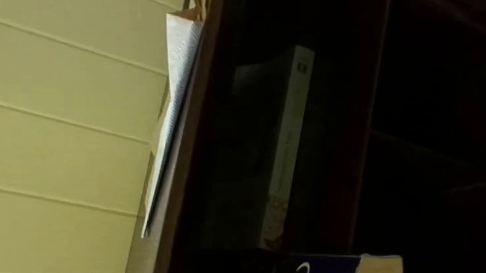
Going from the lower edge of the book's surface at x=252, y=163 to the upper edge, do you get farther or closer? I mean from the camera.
farther
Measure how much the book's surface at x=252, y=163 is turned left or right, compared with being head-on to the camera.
56° left
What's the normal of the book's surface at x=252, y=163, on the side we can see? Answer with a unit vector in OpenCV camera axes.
[-0.81, -0.31, -0.50]
